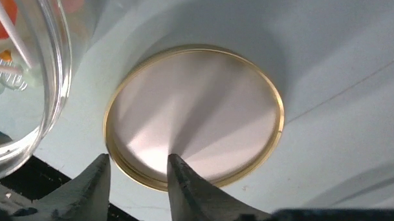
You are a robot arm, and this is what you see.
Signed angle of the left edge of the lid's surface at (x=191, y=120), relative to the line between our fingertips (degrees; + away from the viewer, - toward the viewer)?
1
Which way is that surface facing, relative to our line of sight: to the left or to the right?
To the right
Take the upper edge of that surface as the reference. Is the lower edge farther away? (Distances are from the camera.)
Yes
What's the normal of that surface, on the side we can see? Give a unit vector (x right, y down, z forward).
x=0.14, y=0.53, z=-0.84
